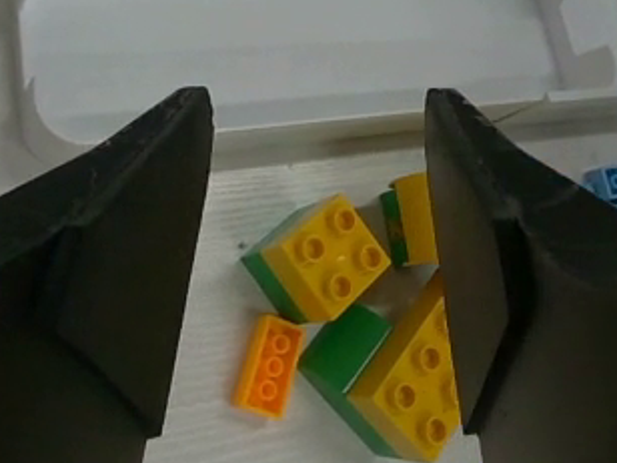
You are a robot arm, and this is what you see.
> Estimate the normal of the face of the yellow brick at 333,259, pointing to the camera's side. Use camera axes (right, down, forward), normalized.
(0.42, -0.14, -0.90)
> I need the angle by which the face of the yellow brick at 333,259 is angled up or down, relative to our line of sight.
7° up.
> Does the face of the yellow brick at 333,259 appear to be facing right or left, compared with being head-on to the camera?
Right.
